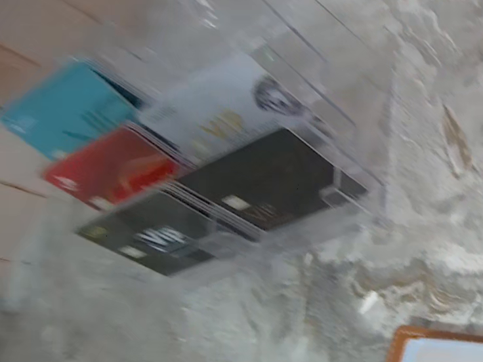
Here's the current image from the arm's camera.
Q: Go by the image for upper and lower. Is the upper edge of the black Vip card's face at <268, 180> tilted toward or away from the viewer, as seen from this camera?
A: toward
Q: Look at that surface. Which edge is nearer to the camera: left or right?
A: right
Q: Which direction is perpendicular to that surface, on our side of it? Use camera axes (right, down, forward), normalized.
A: x=-0.37, y=0.74, z=-0.56
